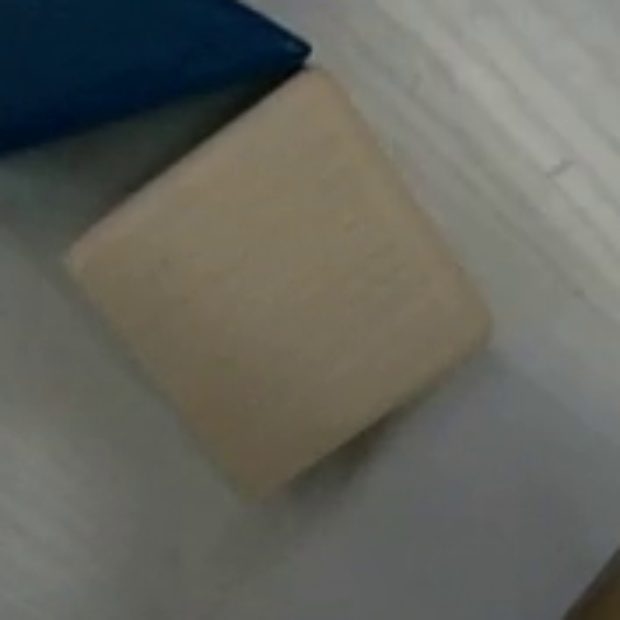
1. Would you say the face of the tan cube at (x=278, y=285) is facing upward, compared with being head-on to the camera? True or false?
False
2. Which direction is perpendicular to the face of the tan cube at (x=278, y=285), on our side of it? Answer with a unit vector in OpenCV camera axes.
(0.09, 0.21, -0.97)
